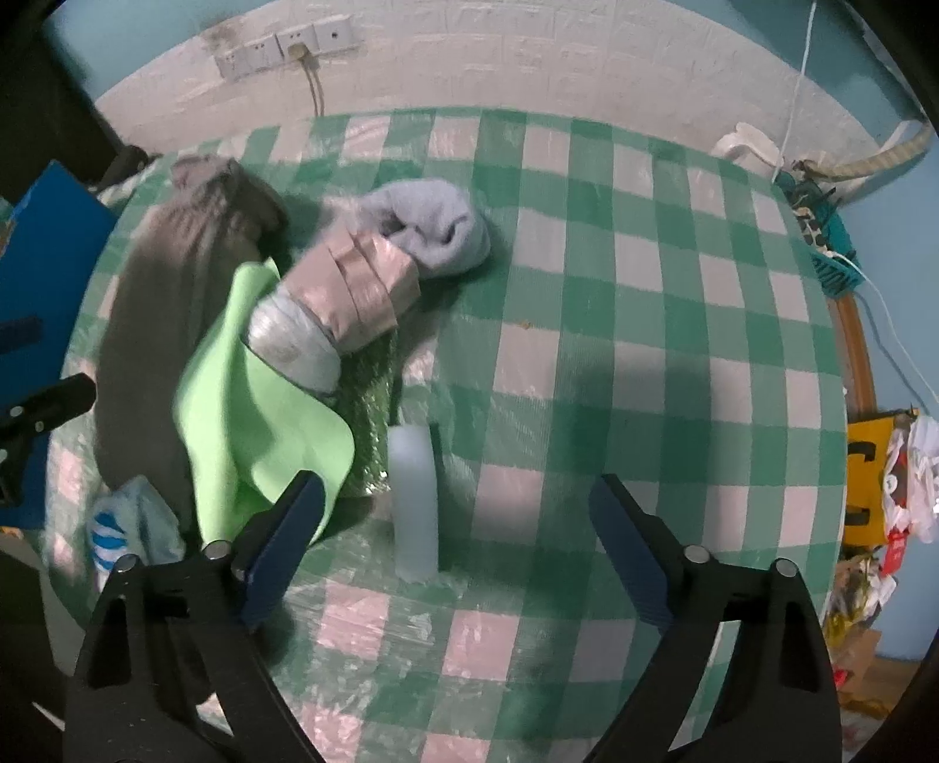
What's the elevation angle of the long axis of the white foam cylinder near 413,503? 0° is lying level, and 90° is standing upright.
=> 2°
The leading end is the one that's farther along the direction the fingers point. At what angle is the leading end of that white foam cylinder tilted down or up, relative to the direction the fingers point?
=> Up by 56°
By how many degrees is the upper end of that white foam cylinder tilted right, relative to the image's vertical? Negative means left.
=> -4
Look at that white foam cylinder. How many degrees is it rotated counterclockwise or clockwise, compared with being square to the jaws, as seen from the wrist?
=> Counterclockwise by 5°
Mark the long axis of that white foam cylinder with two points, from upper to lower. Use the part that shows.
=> 409,424 and 419,581
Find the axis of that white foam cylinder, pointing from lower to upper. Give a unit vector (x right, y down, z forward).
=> [-0.09, -0.94, 0.32]
